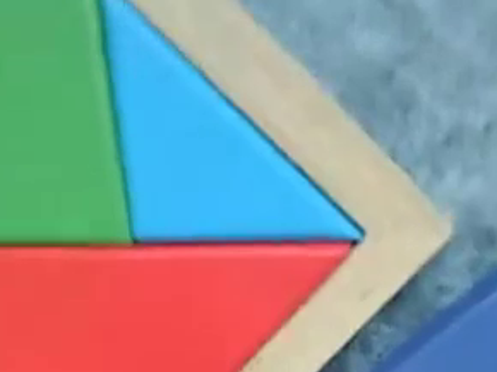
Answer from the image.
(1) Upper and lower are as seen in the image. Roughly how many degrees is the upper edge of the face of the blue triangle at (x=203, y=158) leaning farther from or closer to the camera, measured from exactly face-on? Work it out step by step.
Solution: Normal (right, down, forward): [-0.17, 0.12, -0.98]
Result: 5° closer to the camera.
